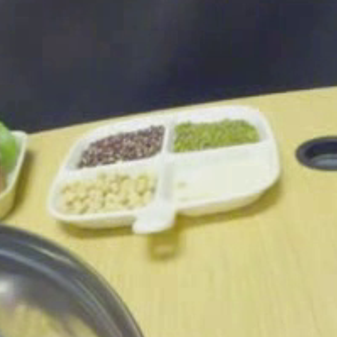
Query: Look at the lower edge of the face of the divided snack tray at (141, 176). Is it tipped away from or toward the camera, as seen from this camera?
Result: toward the camera
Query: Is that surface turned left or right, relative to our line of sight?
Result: left
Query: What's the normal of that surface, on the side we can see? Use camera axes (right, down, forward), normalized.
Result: x=-0.20, y=-0.87, z=-0.46
